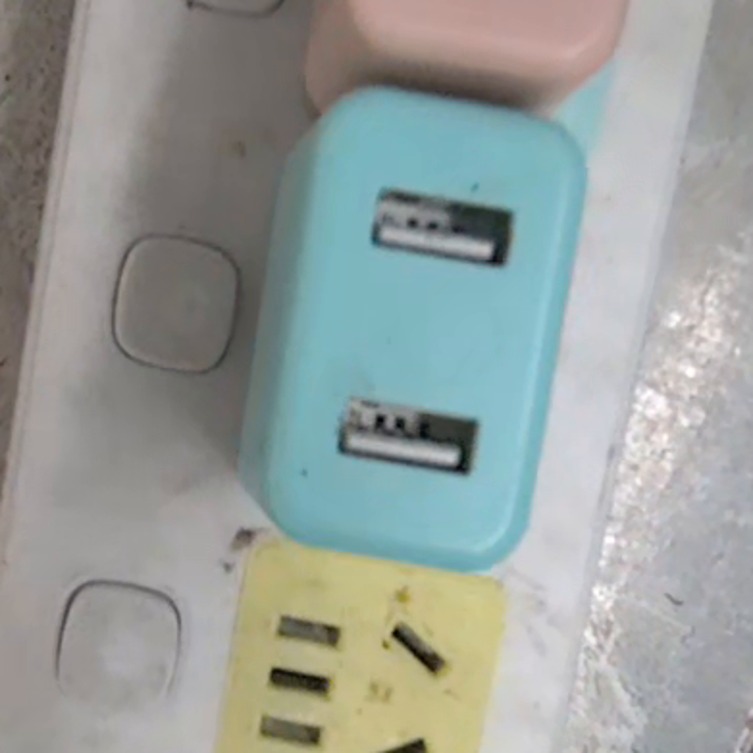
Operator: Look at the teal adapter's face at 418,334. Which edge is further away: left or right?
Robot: right
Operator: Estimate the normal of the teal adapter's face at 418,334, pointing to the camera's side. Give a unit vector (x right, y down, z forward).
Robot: [0.14, 0.03, -0.99]
